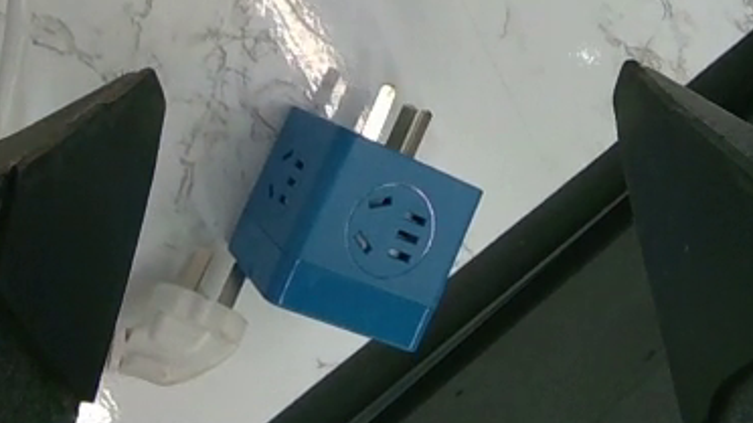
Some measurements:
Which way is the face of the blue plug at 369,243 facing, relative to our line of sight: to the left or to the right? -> To the right
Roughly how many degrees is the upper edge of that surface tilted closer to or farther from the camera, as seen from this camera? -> Closer to the camera by 18 deg
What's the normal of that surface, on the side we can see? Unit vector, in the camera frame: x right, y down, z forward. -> (0.38, 0.25, -0.89)
